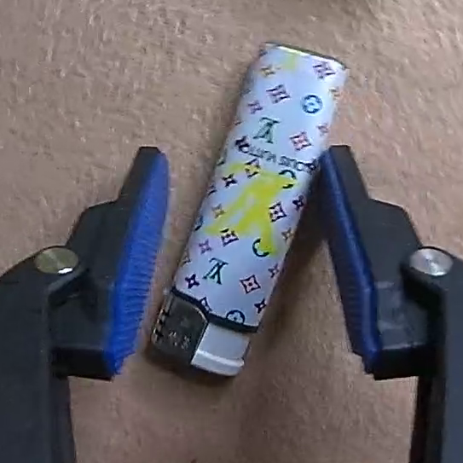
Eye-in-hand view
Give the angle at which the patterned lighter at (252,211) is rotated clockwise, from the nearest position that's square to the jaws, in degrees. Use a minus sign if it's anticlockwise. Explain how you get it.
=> Ends: upper (305,49); lower (194,370)
Axis, lower to upper (right, down, forward): x=0.32, y=-0.94, z=-0.08
Fingers: x=0.01, y=-0.61, z=0.80
Result: 22
